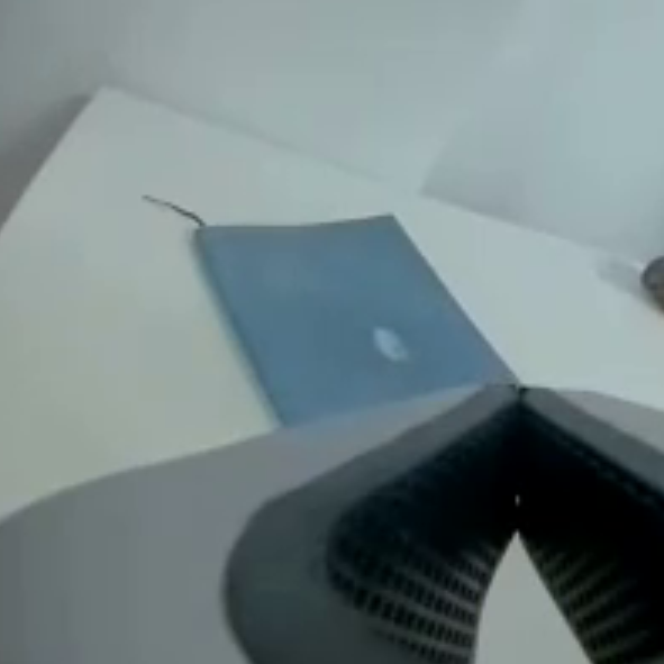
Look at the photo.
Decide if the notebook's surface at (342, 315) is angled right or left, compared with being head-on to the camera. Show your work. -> Normal (right, down, forward): (0.34, -0.66, -0.67)
Result: Right
